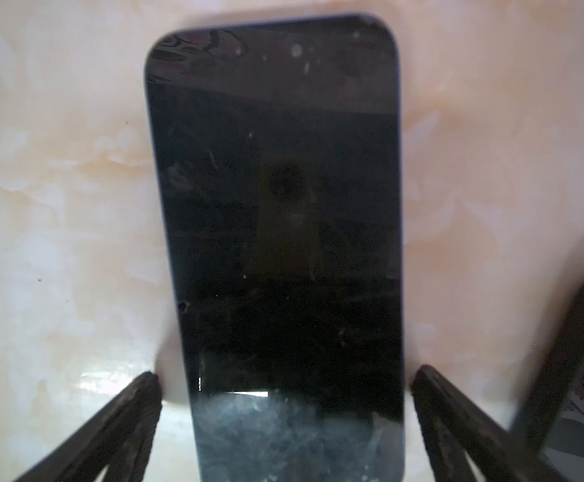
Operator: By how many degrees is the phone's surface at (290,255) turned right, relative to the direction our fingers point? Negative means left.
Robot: -1
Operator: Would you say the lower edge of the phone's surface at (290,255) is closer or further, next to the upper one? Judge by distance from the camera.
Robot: further
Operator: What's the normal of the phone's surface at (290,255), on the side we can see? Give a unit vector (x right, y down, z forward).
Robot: [0.02, 0.19, -0.98]
